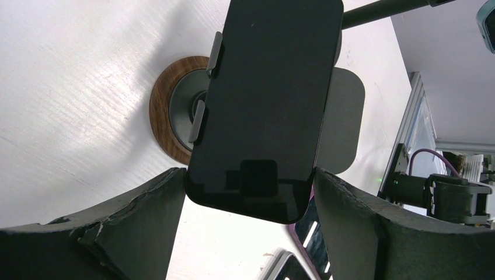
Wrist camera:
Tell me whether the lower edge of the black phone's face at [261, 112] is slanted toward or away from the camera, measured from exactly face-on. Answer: toward
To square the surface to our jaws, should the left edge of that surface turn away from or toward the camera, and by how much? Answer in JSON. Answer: {"turn": "toward", "degrees": 1}
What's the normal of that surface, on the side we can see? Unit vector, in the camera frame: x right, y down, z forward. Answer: (-0.04, -0.14, -0.99)
